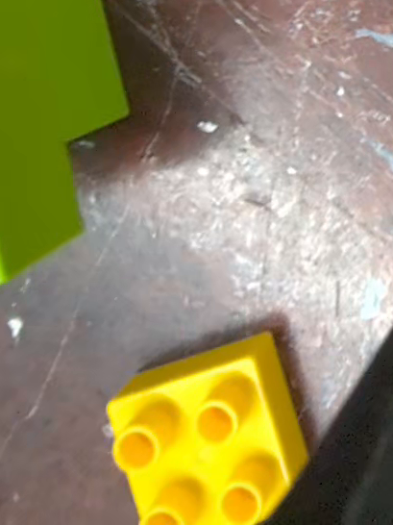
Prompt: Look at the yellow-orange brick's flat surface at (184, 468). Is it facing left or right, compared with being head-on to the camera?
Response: left

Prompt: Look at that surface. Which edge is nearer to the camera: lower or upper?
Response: upper

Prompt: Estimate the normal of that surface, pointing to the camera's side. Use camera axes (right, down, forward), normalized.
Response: [-0.43, 0.36, -0.83]

